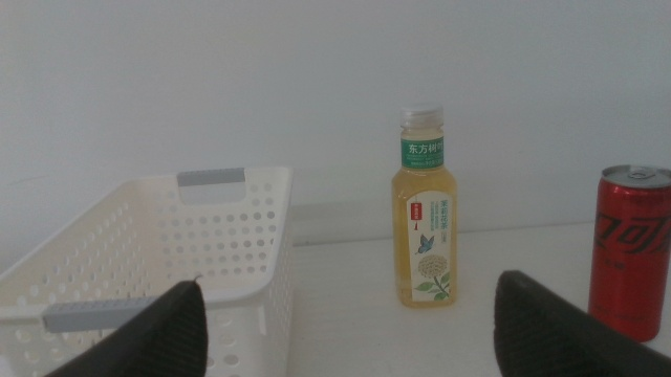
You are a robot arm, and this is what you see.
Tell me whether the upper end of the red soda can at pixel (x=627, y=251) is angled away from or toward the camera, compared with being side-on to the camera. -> toward the camera
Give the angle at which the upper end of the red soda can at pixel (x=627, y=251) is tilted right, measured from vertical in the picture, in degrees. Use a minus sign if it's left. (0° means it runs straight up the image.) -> 1
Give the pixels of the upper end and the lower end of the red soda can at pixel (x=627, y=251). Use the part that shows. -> (x=628, y=166) and (x=625, y=339)
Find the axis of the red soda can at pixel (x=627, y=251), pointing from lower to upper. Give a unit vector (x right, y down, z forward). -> (-0.24, -0.88, -0.41)
